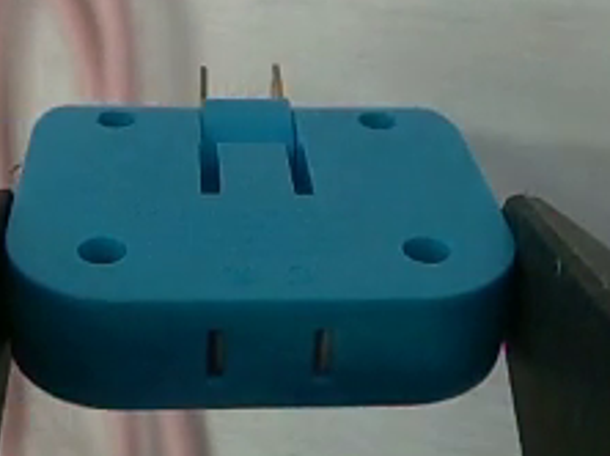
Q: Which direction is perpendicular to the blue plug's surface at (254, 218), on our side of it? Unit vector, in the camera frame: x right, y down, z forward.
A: x=0.05, y=-0.83, z=-0.55
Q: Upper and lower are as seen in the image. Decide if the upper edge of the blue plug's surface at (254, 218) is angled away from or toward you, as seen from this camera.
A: Away
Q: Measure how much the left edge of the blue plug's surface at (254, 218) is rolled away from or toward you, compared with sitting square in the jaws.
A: Toward by 2°
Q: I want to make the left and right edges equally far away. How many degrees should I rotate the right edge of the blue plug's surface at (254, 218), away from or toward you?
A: Turn it toward me by 3°
